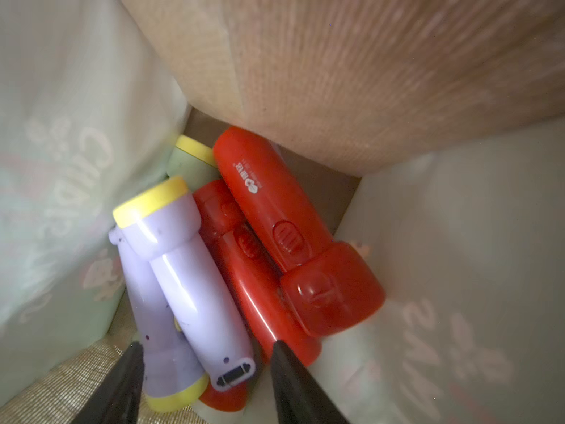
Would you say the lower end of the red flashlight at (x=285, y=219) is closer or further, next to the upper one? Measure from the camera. closer
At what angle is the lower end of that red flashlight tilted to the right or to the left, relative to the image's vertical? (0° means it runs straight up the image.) right by 34 degrees
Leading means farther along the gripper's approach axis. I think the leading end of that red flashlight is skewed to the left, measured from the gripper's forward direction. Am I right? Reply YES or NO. YES
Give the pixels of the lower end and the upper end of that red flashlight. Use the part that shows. (x=355, y=324) and (x=225, y=131)
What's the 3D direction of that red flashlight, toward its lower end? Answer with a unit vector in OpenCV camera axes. (0.57, 0.81, -0.16)
